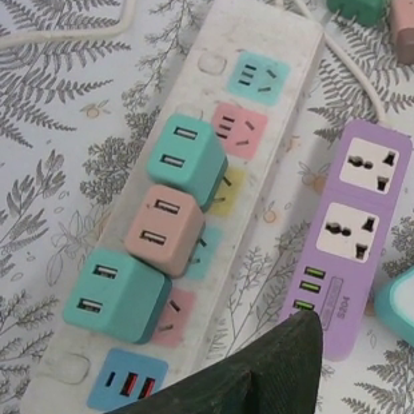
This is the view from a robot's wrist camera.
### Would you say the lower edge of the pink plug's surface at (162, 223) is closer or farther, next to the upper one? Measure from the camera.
closer

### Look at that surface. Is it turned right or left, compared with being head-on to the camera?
left

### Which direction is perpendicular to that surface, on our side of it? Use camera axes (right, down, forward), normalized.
x=-0.13, y=-0.32, z=-0.94

